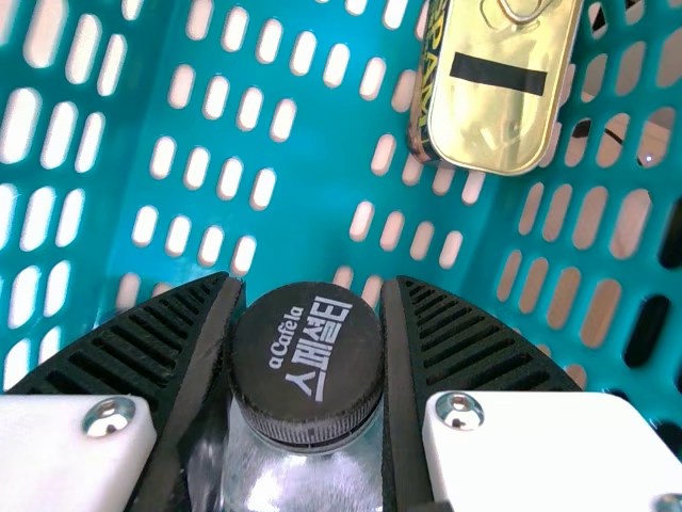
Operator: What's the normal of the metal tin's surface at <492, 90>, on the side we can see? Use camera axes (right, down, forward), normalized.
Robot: (0.10, 0.16, -0.98)
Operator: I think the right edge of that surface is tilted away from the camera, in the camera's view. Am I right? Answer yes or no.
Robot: Yes.
